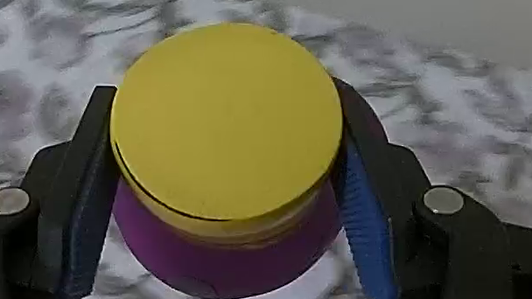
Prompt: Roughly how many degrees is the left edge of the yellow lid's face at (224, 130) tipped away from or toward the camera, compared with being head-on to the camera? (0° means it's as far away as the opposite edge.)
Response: 8° toward

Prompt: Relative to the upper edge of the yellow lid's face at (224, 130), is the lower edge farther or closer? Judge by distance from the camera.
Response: closer

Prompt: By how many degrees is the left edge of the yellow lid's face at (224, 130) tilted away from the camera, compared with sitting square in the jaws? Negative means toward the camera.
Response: -6

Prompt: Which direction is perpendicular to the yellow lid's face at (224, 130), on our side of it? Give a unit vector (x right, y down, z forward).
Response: x=0.19, y=-0.36, z=-0.91

